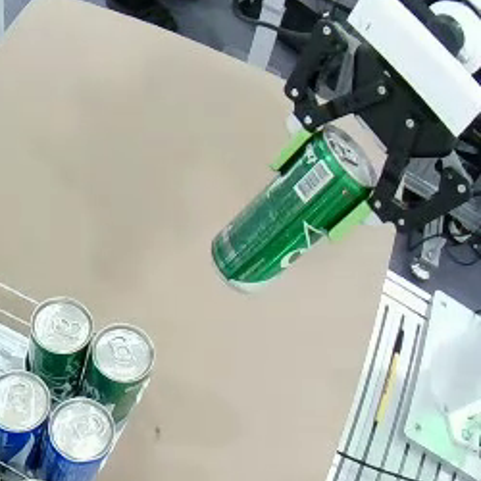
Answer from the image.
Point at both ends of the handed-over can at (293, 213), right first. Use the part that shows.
(358, 146) and (225, 279)
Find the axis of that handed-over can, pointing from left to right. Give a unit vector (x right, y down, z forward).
[0.60, -0.58, -0.55]
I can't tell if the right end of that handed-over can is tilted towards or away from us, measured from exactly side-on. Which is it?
Towards.
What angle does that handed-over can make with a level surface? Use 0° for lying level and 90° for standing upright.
68 degrees.
